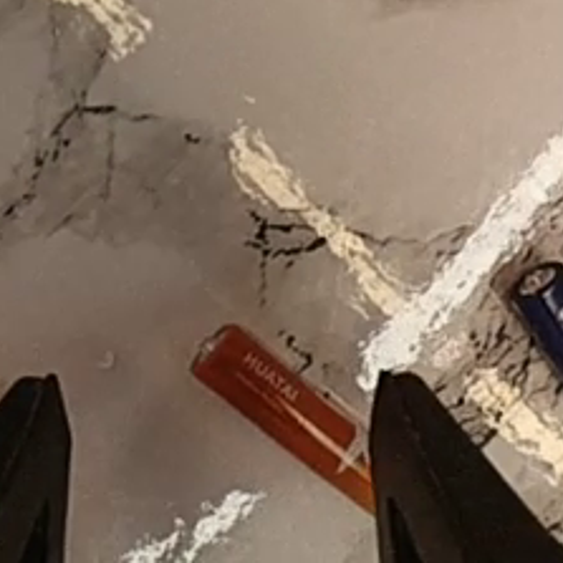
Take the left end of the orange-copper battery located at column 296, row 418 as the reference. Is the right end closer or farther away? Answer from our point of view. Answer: Farther away
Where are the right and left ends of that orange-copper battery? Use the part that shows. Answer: column 387, row 495 and column 207, row 339
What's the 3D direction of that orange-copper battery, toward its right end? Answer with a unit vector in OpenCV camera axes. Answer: (0.70, 0.67, 0.23)
